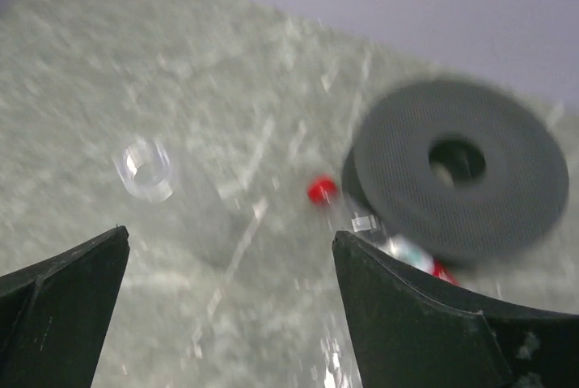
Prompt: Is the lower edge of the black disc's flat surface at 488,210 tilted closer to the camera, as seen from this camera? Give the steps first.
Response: Normal (right, down, forward): [0.06, -0.35, -0.93]
Result: Yes.

